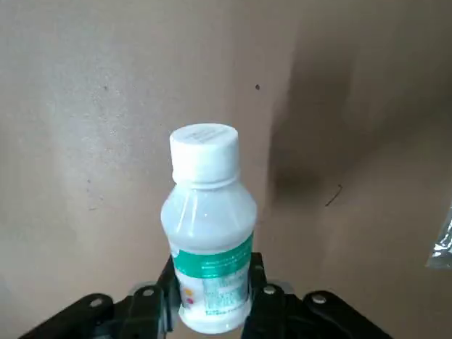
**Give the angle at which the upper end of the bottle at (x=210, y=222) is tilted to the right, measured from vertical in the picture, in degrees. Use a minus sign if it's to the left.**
-3

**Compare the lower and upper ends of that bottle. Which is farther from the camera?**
lower

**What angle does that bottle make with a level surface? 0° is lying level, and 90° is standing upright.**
12°

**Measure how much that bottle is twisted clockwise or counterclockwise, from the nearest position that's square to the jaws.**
CCW by 1°

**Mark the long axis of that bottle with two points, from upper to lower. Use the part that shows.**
(x=205, y=123) and (x=215, y=333)

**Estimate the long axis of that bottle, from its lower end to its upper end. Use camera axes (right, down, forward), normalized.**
x=-0.03, y=-0.97, z=-0.26

